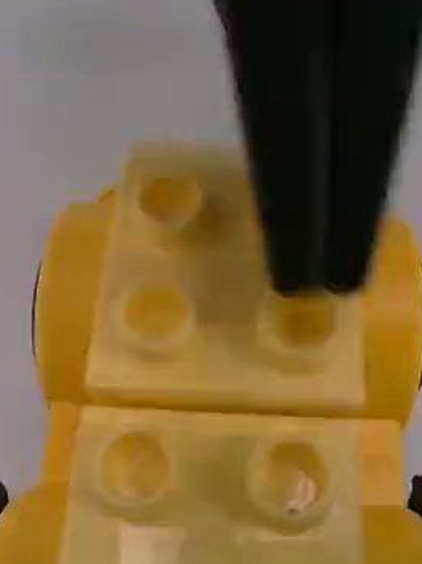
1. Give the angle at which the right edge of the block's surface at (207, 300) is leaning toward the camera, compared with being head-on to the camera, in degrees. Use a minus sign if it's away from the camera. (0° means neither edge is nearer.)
4
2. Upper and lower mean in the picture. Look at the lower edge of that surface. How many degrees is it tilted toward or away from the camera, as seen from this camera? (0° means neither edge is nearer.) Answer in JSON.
{"direction": "toward", "degrees": 19}
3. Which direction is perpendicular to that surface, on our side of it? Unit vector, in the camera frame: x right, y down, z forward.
(-0.06, -0.36, -0.93)
